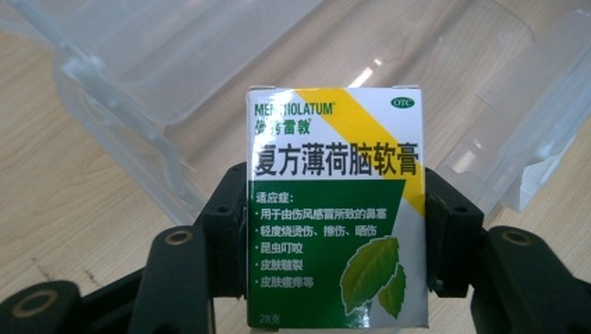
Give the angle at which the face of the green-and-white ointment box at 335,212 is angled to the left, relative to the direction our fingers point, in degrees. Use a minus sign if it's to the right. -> 1
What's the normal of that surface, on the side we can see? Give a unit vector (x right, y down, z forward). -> (-0.02, -0.09, -1.00)
